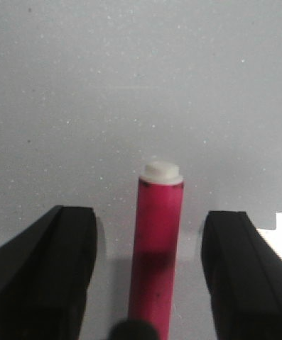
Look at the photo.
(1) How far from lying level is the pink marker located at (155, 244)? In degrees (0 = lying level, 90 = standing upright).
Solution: 0 degrees
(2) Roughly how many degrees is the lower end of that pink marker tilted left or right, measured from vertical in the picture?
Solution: 7 degrees left
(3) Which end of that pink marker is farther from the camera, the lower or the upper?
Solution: the lower end
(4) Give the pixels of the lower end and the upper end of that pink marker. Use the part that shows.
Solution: (144, 337) and (165, 162)
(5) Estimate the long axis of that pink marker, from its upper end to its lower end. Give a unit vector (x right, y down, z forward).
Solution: (-0.11, 0.98, 0.16)
